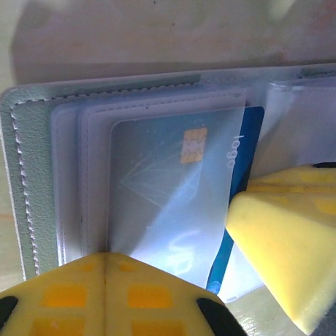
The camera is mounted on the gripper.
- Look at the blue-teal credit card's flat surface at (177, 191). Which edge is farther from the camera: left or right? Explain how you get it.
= Normal (right, down, forward): x=0.53, y=0.42, z=-0.74
Result: right
